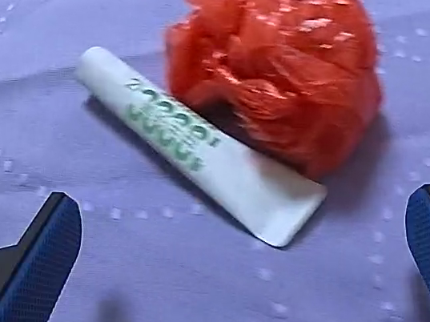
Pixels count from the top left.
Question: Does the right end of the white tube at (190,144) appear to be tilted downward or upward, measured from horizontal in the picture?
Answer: down

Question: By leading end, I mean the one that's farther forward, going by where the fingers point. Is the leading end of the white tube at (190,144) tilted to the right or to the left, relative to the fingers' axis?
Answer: left

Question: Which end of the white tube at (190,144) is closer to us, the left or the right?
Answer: right

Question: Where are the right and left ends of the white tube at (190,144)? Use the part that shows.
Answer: (304,227) and (80,57)

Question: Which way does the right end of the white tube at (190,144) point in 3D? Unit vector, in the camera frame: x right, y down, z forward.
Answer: x=0.75, y=0.57, z=-0.34

